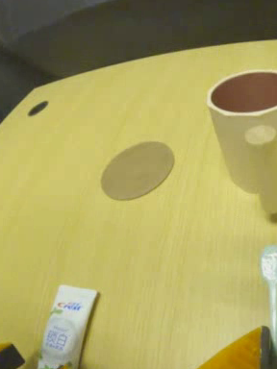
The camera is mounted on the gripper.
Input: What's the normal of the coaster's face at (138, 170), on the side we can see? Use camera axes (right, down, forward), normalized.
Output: [-0.41, -0.64, -0.65]
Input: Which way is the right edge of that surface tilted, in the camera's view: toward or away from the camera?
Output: Toward
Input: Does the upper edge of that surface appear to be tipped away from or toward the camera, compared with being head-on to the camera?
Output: Away
